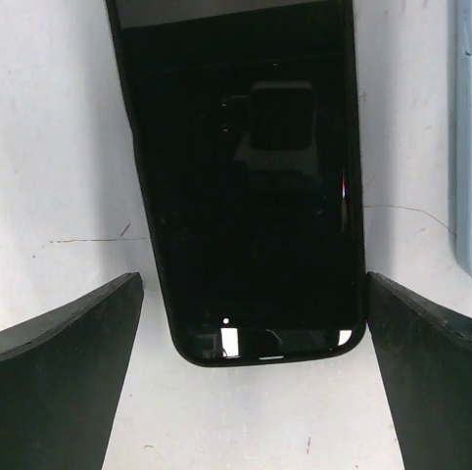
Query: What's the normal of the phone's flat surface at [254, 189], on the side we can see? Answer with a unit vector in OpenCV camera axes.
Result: x=-0.07, y=0.27, z=-0.96
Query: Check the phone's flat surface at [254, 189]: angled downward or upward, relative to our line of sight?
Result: down
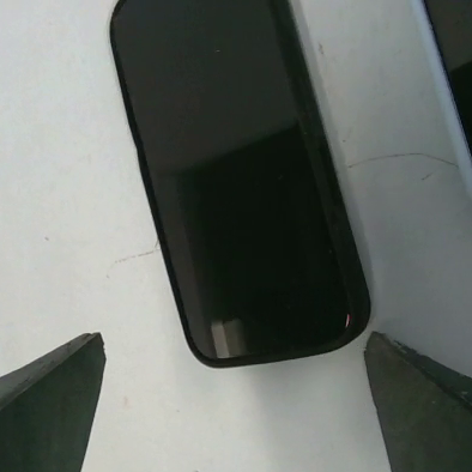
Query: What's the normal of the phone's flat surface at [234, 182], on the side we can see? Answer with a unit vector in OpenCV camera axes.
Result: x=-0.62, y=0.06, z=-0.79
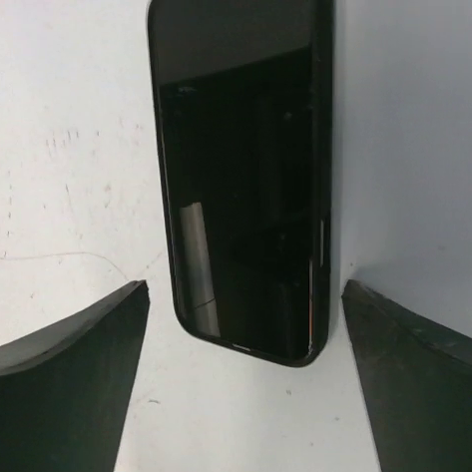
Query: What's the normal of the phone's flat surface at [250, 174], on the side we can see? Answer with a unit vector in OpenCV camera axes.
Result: x=-0.57, y=0.24, z=-0.79
